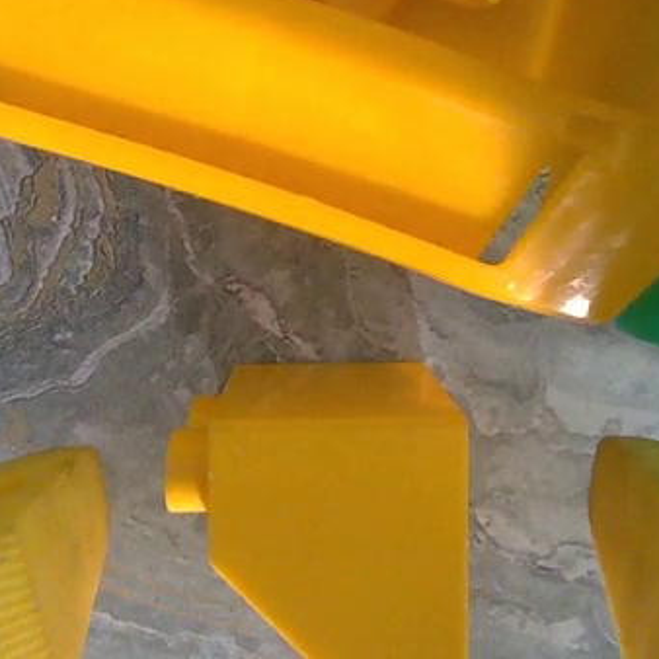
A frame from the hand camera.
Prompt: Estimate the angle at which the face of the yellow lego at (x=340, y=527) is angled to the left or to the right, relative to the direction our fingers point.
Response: 4° to the right

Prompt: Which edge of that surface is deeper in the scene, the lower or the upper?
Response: the lower edge

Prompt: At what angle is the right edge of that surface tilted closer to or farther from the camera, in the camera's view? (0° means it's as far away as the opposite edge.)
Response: 3° farther from the camera

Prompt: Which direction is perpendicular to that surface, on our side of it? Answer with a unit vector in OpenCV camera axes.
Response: x=0.03, y=0.14, z=-0.99

